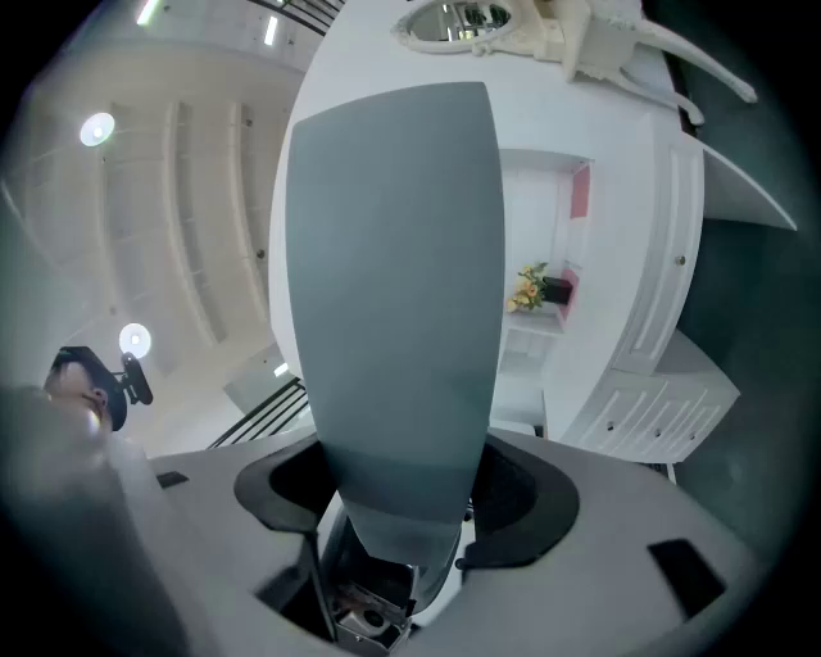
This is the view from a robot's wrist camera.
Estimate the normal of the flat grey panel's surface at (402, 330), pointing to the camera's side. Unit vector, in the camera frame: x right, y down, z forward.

(-0.10, 0.21, -0.97)

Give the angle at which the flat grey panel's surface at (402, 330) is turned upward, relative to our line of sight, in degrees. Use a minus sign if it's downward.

-13

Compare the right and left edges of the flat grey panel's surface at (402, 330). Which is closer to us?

right

